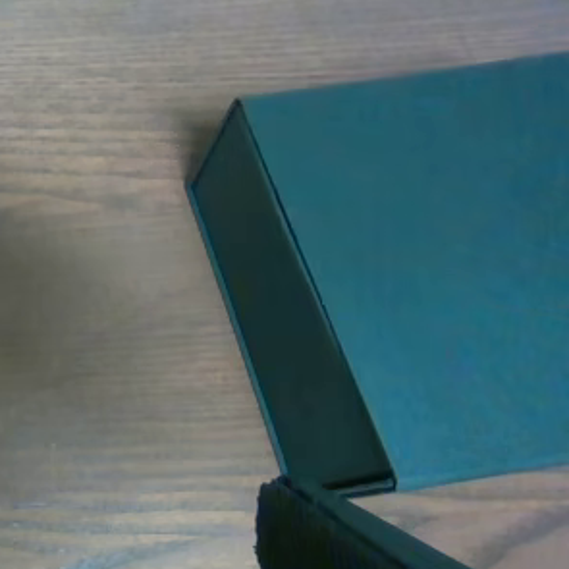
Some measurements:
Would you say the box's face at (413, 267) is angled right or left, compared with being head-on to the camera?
right

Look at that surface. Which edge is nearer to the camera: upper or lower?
lower

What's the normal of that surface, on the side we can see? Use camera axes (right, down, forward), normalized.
(0.39, -0.40, -0.83)

